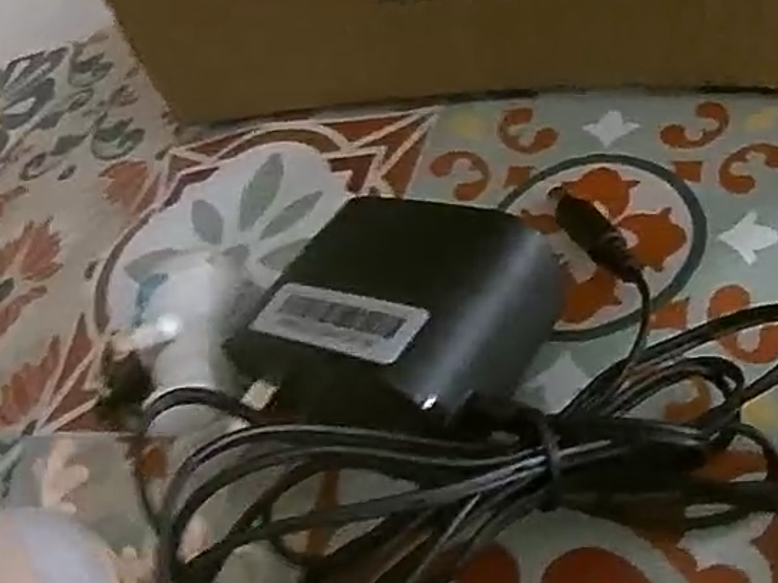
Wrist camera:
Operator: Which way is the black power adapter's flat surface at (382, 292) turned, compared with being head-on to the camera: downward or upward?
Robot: Up
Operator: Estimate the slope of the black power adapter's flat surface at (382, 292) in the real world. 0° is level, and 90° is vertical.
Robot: 9°
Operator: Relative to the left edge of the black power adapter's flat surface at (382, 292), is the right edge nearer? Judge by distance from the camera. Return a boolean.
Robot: True
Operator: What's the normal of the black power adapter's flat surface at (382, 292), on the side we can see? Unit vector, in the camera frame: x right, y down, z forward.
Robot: (-0.36, -0.72, -0.59)
